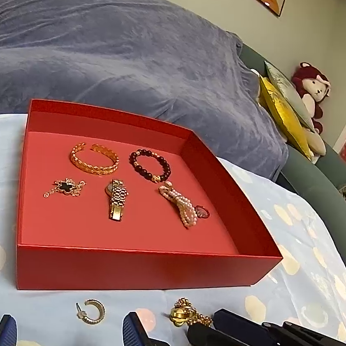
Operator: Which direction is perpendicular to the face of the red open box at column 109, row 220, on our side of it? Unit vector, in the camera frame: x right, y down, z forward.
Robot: [0.44, -0.78, -0.45]
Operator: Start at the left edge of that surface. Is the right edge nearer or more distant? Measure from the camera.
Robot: More distant
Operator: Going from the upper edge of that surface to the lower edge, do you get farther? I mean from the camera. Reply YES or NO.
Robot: NO
